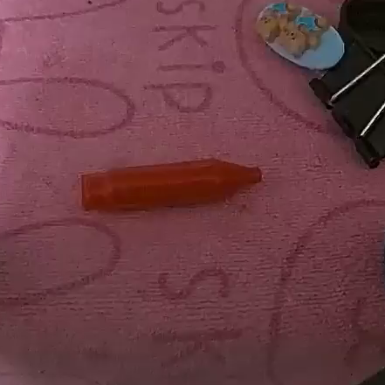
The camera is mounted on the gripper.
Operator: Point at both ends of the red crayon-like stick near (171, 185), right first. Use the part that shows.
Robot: (261, 174) and (81, 194)
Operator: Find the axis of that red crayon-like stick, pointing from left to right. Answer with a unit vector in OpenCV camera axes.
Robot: x=0.98, y=-0.12, z=0.14
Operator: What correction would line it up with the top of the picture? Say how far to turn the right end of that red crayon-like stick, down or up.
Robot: turn it 6 degrees down
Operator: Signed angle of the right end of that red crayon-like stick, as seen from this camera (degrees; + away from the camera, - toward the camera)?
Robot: 7
